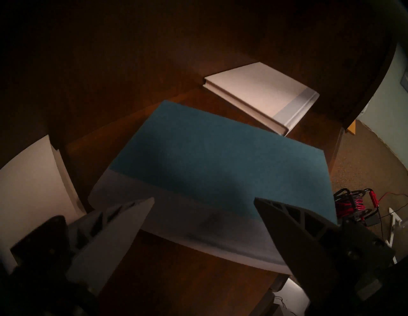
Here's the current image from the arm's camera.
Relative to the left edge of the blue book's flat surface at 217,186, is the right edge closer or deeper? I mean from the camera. Deeper.
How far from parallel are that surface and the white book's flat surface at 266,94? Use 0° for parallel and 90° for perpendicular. 1°.
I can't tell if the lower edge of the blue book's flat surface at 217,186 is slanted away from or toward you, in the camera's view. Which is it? Toward me.
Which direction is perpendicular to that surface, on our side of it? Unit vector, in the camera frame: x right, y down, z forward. x=0.14, y=-0.59, z=-0.79
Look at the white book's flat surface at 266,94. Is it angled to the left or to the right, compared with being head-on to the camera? To the right.
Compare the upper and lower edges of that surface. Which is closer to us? The lower edge.
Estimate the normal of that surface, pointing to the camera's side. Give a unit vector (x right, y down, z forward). x=0.14, y=-0.60, z=-0.79
